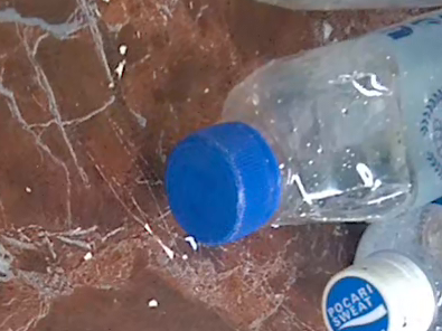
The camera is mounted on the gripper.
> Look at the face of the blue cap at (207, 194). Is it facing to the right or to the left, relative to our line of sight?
left
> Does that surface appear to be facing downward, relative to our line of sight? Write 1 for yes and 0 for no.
1
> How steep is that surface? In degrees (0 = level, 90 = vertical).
88 degrees
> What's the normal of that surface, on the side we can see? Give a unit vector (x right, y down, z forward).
[-0.65, 0.22, -0.73]
